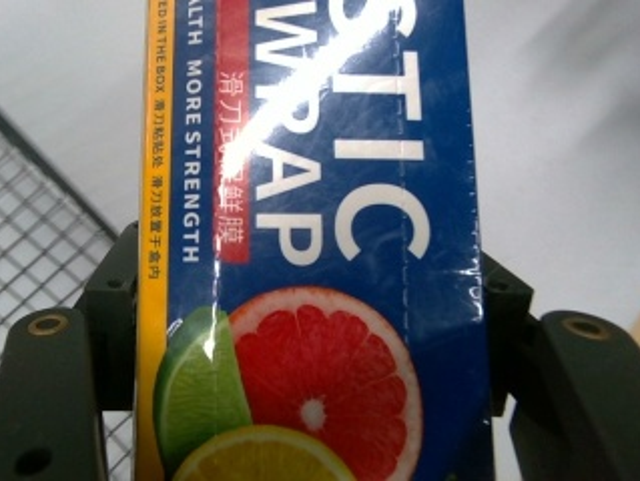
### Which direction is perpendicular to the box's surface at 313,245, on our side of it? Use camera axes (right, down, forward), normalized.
x=0.16, y=-0.13, z=-0.98

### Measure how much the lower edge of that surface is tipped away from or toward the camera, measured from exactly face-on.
7 degrees toward the camera.

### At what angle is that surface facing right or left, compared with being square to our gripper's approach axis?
1 degree left.

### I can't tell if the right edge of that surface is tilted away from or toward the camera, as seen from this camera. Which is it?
Away from the camera.

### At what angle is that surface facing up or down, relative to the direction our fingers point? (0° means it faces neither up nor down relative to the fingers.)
25 degrees up.

